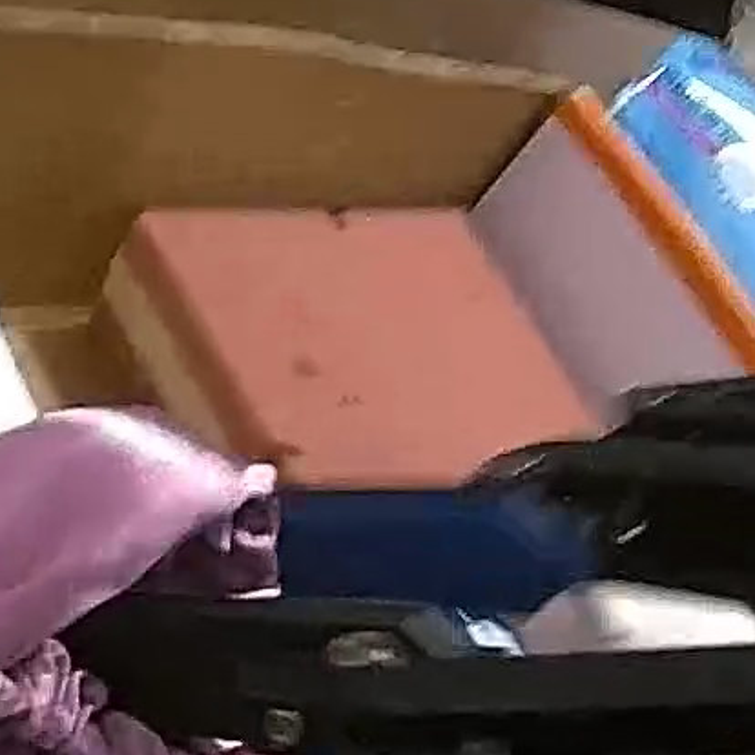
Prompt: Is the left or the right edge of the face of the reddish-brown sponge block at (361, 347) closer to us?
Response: Left

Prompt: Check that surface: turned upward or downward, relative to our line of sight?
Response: Up

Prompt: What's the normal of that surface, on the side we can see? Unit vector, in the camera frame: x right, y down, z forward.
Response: x=0.54, y=-0.60, z=-0.58

